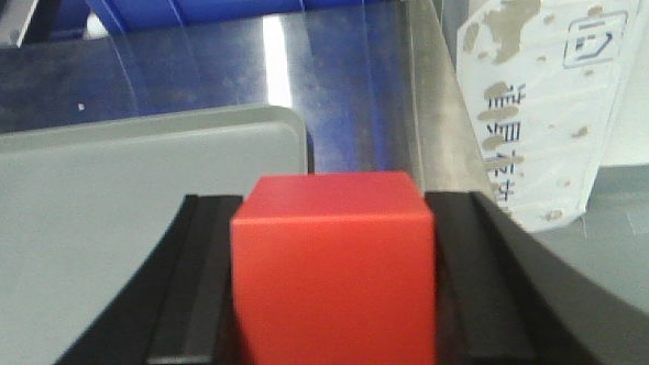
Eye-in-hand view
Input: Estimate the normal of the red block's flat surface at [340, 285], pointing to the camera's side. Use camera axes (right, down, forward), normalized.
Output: [0.06, 0.28, -0.96]
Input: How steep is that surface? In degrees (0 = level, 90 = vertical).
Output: 51°
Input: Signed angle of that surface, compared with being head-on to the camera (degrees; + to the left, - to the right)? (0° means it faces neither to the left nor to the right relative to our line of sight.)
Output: -5
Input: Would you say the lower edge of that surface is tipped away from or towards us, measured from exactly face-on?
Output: away from us
